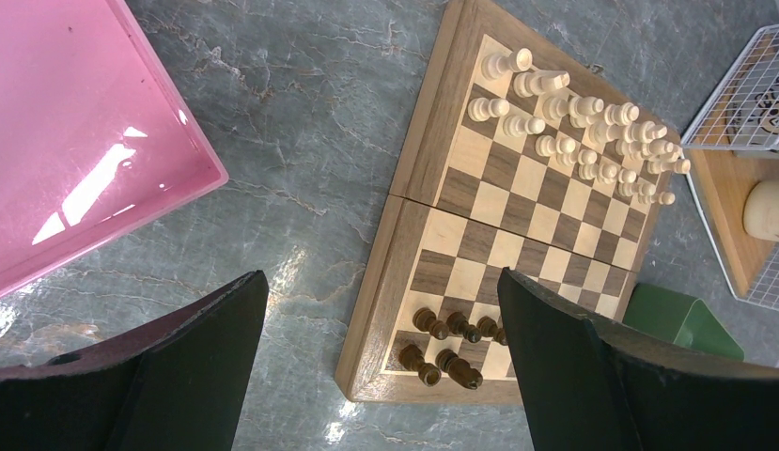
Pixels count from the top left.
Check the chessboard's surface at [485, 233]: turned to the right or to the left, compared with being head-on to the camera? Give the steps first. Normal (right, down, forward): [0.46, 0.18, -0.87]
Result: Right.
